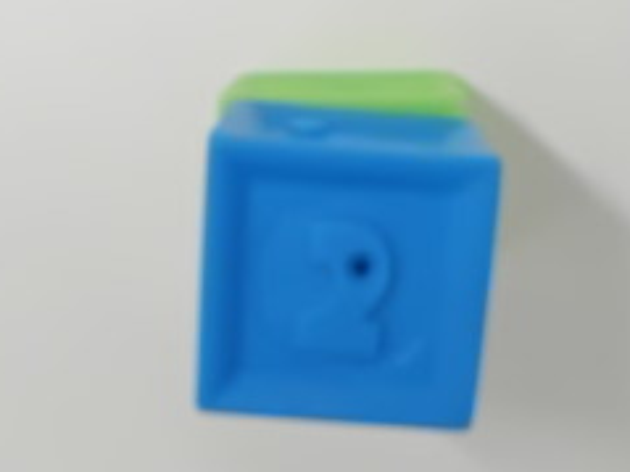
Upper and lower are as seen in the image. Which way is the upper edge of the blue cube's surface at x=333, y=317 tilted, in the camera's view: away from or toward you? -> Toward
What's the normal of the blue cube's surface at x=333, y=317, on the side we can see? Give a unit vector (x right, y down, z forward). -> [-0.02, 0.17, -0.99]
